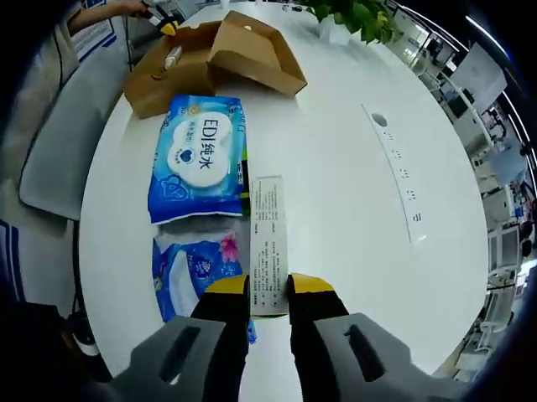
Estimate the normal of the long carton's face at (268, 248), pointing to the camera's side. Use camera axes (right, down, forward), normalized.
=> (-0.05, -0.53, -0.85)
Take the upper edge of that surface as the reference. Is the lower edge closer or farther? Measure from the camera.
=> closer
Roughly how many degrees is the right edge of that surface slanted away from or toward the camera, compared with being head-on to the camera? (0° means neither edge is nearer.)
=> 3° toward the camera
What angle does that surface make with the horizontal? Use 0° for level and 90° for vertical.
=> 16°
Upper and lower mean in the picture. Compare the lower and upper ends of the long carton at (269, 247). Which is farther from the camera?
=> the upper end
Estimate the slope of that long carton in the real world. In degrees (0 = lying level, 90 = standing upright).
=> 15°
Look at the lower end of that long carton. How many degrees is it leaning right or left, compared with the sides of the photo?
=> 0°
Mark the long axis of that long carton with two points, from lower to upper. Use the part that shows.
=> (269, 318) and (269, 176)
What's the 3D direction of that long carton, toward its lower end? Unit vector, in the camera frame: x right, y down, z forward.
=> (-0.01, 0.84, -0.53)
